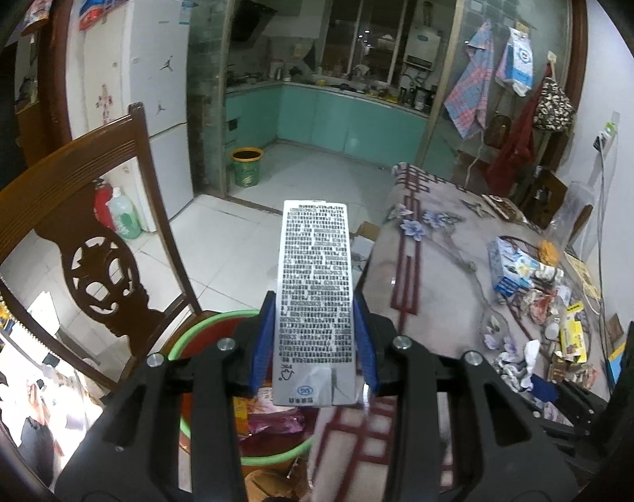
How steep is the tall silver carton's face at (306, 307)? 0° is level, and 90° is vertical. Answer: 21 deg
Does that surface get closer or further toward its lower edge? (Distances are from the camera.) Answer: Closer
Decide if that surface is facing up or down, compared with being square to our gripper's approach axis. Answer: Up
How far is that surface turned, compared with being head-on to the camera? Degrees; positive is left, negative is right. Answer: 0
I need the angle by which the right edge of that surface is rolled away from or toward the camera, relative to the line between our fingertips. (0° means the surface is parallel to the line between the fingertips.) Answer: 1 deg away
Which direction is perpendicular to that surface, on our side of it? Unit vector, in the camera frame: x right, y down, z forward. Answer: x=0.04, y=-0.44, z=-0.90
